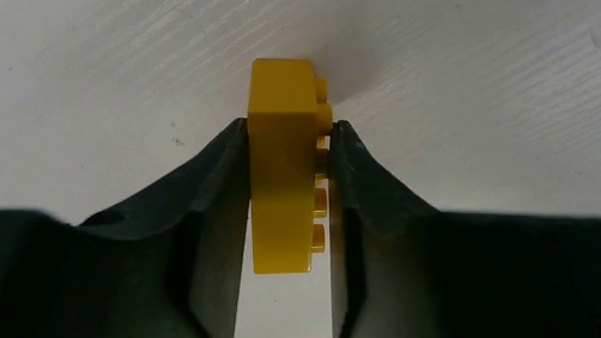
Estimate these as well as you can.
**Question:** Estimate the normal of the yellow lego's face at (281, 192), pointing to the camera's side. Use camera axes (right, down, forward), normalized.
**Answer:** x=0.05, y=0.60, z=-0.80

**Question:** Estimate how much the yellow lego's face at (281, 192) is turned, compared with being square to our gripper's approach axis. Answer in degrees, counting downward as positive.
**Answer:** -24

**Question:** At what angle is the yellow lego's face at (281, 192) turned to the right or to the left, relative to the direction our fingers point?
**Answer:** 4 degrees right

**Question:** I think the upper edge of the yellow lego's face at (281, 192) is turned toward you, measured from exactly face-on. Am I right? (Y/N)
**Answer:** Y

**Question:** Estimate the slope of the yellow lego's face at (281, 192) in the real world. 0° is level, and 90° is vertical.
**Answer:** 4 degrees

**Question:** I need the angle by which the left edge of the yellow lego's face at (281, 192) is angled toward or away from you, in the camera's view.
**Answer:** 1 degree toward

